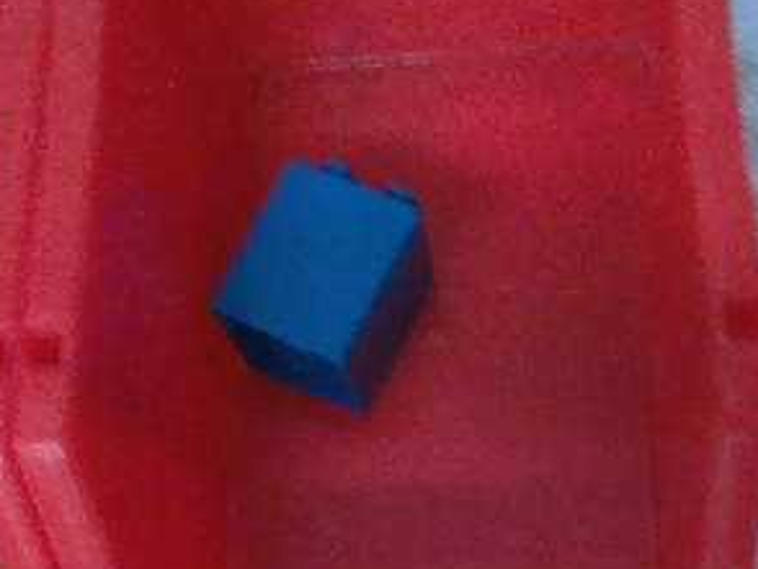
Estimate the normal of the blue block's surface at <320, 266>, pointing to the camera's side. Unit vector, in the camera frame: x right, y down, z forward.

(-0.15, -0.44, -0.88)

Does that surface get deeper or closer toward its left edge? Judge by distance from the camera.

deeper

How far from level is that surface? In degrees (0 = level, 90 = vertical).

0°

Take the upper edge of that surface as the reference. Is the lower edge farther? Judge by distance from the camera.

no

